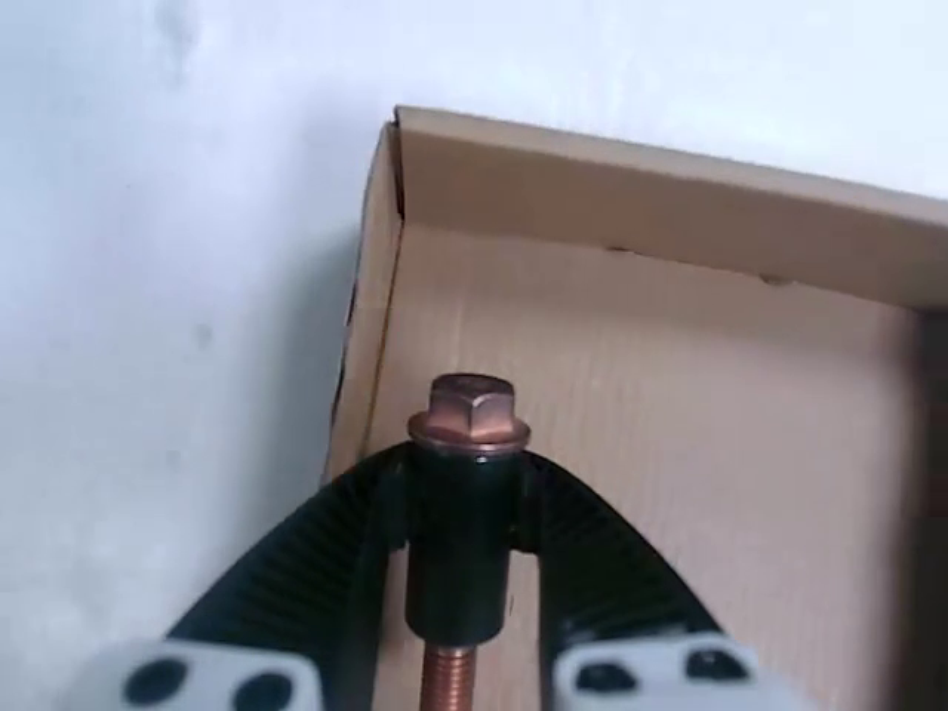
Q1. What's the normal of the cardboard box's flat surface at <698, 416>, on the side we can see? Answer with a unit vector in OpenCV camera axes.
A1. (0.06, -0.07, -1.00)

